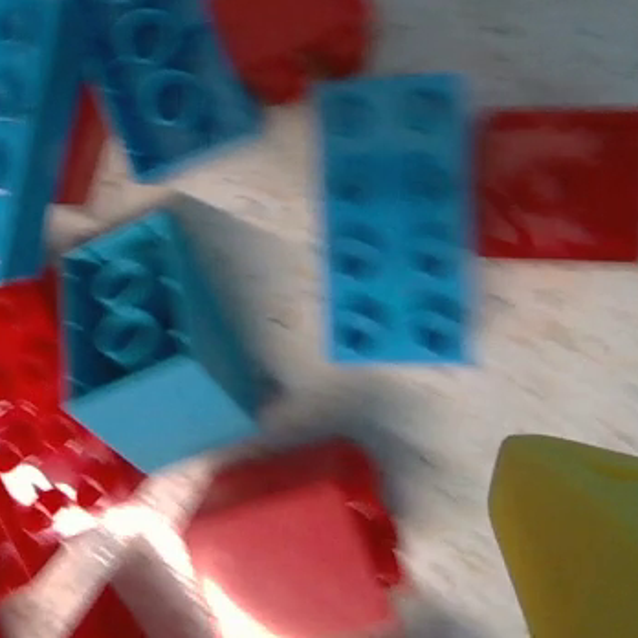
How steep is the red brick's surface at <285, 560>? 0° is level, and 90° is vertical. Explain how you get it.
Normal (right, down, forward): x=-0.05, y=0.16, z=-0.99
Up: x=-0.06, y=0.15, z=-0.99
Result: 0 degrees
